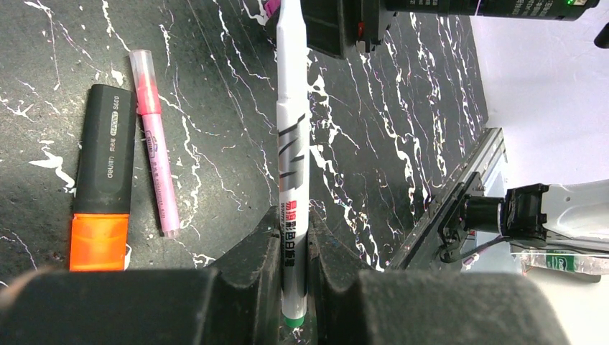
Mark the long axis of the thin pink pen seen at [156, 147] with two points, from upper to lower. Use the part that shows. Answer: [139, 49] and [173, 238]
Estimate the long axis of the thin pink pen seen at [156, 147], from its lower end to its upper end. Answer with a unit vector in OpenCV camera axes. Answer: [-0.13, -0.99, -0.11]
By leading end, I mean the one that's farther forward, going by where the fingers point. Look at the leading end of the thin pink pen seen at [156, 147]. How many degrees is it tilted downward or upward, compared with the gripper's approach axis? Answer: Upward by 46 deg
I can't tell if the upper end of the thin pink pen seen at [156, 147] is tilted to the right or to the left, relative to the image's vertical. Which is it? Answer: To the left
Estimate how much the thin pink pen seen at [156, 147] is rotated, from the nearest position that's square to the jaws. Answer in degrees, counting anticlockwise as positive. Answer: 11
